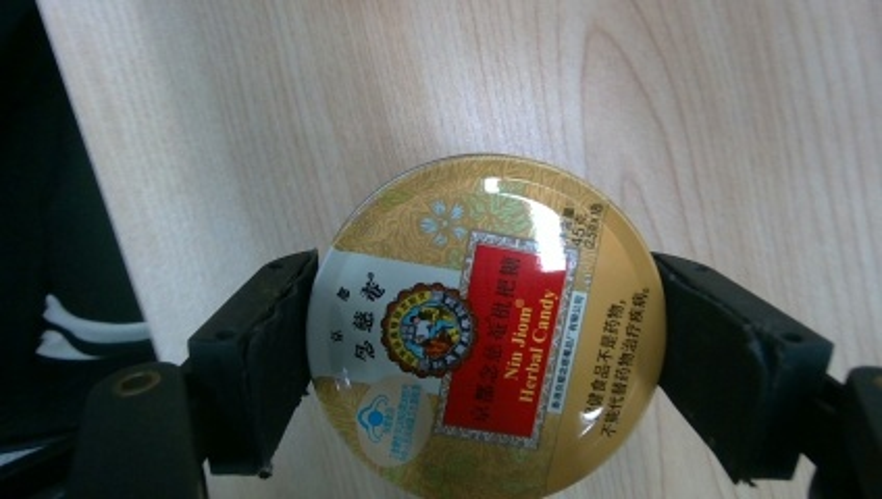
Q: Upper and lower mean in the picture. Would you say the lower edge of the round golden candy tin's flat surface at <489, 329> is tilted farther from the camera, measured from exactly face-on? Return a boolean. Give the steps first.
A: Normal (right, down, forward): x=-0.01, y=0.13, z=-0.99
Result: True
